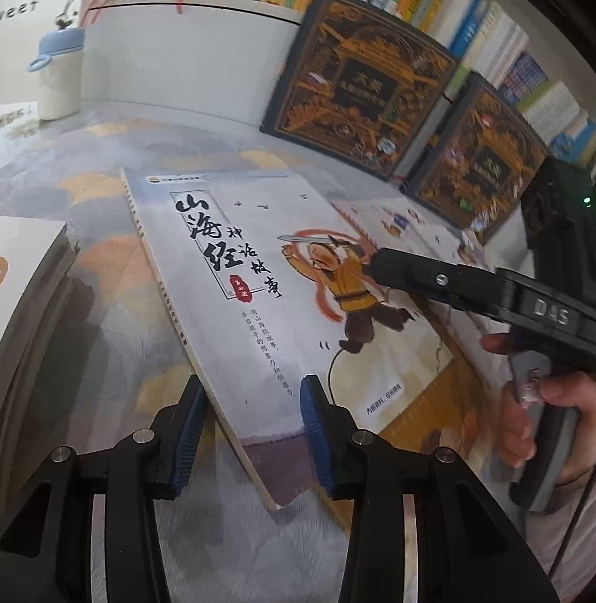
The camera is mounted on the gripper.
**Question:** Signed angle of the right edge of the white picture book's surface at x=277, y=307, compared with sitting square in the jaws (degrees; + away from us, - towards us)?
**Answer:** 15

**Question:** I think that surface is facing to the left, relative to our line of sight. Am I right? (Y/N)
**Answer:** N

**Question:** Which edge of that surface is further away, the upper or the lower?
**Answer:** The upper edge.

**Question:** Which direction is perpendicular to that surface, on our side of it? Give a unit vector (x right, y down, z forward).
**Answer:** [0.39, -0.56, -0.73]

